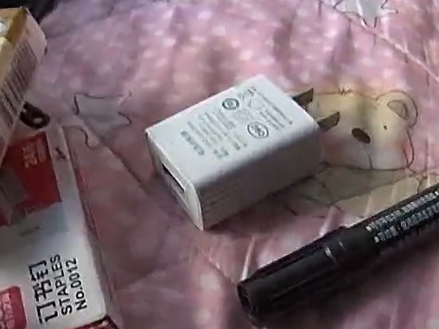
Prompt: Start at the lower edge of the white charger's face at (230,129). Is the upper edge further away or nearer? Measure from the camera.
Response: further away

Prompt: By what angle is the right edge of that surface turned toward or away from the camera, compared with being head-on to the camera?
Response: 4 degrees toward the camera

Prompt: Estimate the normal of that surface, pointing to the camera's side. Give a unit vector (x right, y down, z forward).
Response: (-0.07, -0.64, -0.76)

